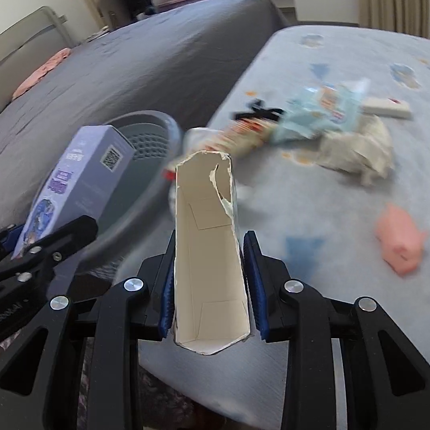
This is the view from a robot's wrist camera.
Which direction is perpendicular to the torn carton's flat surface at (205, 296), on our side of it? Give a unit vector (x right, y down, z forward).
x=-0.06, y=-0.46, z=-0.88
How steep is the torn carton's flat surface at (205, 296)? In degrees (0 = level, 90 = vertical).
13 degrees.
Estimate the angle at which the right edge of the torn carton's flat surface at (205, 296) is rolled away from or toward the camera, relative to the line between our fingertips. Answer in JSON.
{"direction": "toward", "degrees": 4}
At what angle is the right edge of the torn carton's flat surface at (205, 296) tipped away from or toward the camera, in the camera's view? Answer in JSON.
{"direction": "toward", "degrees": 5}
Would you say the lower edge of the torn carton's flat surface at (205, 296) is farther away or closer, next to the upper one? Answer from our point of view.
Closer.
